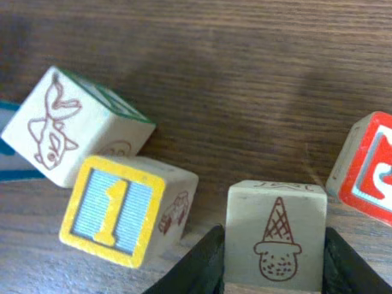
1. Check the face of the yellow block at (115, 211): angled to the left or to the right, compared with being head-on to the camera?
to the left
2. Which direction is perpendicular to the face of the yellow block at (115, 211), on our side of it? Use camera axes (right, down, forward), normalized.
[-0.33, -0.05, -0.94]
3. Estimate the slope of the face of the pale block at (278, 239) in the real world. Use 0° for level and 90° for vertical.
5 deg
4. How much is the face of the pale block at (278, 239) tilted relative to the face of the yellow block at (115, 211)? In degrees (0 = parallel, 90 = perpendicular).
5 deg
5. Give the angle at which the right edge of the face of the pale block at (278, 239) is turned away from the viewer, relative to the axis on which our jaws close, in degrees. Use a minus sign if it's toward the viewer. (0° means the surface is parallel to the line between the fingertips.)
-6
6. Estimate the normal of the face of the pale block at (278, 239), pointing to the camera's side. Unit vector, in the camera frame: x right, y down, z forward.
[-0.37, 0.02, -0.93]
